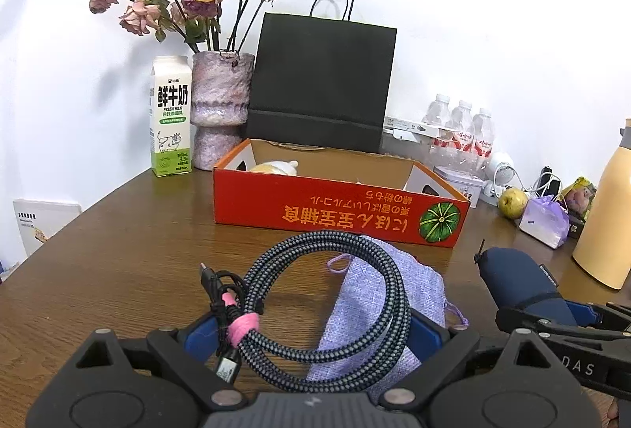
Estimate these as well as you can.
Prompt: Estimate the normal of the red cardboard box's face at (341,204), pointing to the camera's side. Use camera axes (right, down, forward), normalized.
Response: x=0.02, y=0.43, z=-0.90

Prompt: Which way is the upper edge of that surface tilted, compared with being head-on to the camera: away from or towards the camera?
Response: towards the camera

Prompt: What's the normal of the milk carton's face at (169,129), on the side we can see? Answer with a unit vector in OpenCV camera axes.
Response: x=0.62, y=0.36, z=-0.70

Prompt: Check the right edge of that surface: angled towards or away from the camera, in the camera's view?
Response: away from the camera

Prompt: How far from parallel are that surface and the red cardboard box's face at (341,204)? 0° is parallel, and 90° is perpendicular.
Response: 37 degrees

